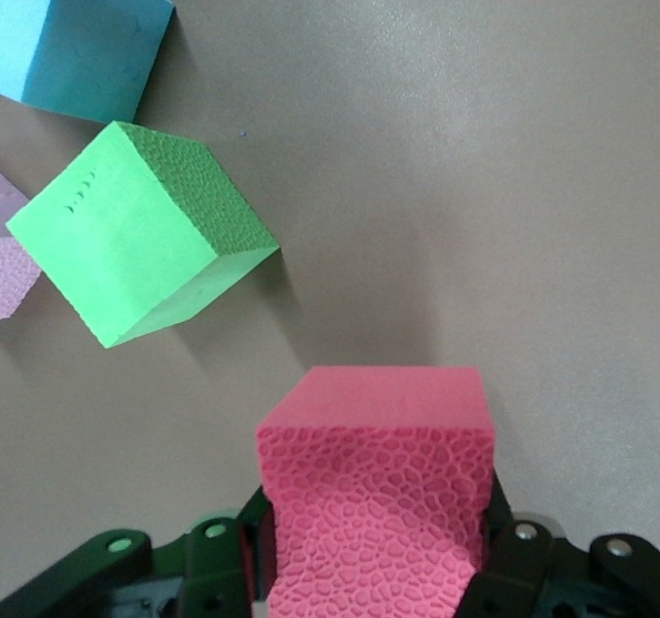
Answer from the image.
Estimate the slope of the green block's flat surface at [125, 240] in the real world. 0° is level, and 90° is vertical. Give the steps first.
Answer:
Normal (right, down, forward): [-0.27, 0.18, -0.95]
Up: [-0.27, 0.20, -0.94]
Result: 1 degree
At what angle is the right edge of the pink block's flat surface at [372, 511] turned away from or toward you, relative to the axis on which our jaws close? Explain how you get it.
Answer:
Normal (right, down, forward): [-0.19, 0.15, -0.97]
Line between the fingertips: [0.98, -0.02, -0.17]
Result: toward by 1 degree
